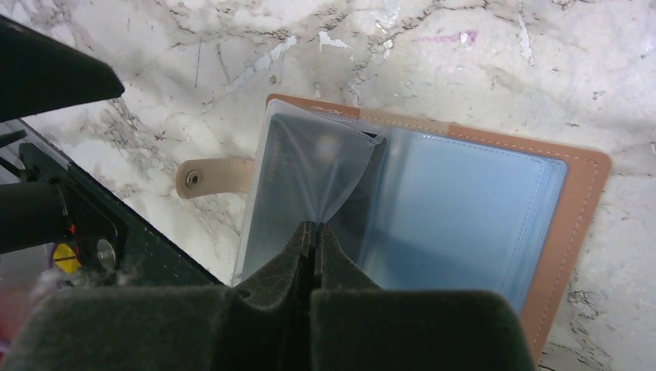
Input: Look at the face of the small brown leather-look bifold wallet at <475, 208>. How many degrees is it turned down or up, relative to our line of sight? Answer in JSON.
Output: {"direction": "down", "degrees": 6}
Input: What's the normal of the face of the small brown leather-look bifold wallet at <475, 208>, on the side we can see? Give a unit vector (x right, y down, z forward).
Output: [-0.46, 0.04, -0.89]
